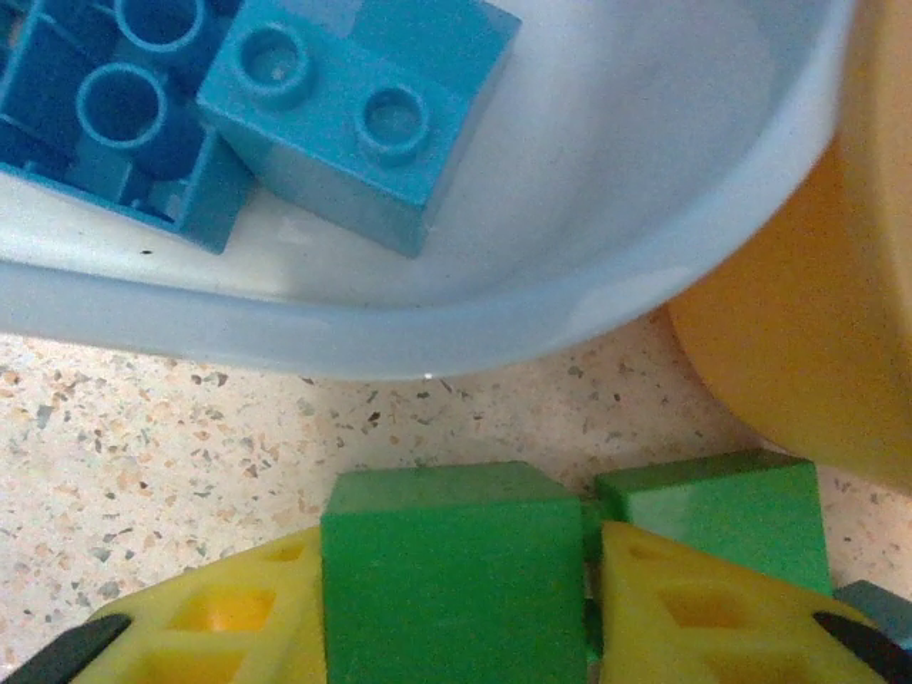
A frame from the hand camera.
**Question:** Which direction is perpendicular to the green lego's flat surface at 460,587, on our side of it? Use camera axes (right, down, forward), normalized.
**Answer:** [0.06, -0.06, -1.00]

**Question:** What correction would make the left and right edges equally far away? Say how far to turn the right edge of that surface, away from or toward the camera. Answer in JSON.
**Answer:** {"turn": "toward", "degrees": 4}

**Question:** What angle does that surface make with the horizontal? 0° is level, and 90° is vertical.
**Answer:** 3°

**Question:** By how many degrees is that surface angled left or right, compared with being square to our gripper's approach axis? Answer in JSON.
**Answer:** {"direction": "right", "degrees": 5}

